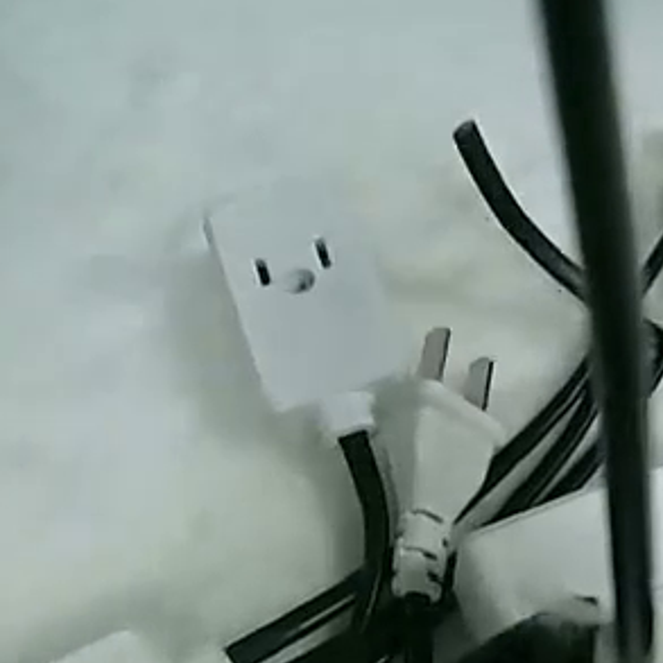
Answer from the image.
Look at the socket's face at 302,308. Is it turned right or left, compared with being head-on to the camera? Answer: left
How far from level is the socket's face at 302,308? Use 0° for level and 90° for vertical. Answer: 1 degree
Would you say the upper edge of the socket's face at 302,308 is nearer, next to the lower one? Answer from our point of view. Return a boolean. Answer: false
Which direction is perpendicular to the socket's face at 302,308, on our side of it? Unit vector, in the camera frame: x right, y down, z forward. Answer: (-0.21, -0.56, -0.80)
